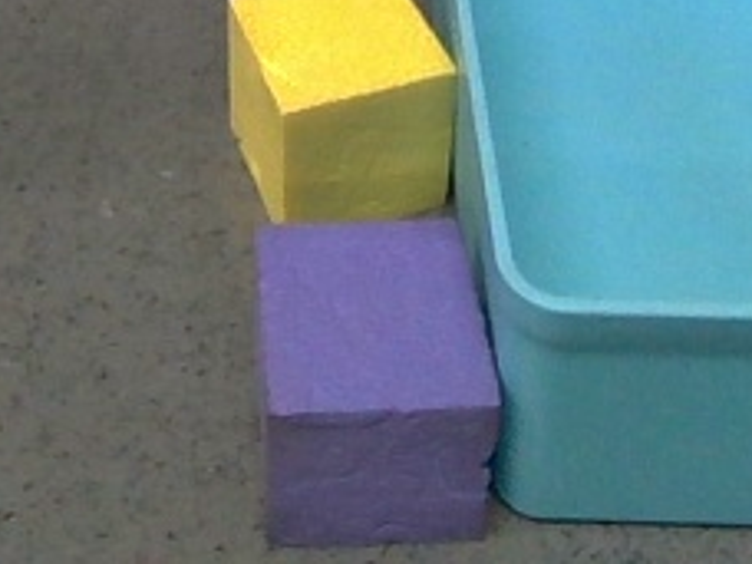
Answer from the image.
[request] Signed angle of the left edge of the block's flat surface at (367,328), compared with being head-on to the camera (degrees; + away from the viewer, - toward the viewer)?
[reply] -4
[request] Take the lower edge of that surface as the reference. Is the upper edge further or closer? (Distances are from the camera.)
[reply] Further
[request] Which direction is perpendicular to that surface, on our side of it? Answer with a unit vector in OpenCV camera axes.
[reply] [0.06, -0.62, -0.78]
